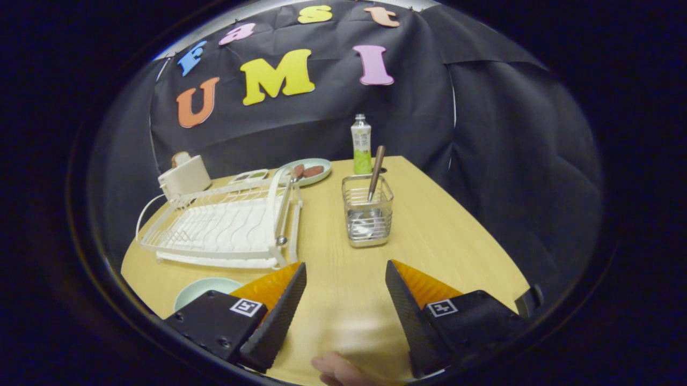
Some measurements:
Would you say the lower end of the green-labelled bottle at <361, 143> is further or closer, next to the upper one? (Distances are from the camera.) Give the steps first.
Ends: lower <362, 174>; upper <360, 113>
Axis, upper to lower (right, down, forward): x=0.07, y=0.88, z=0.46
Result: further
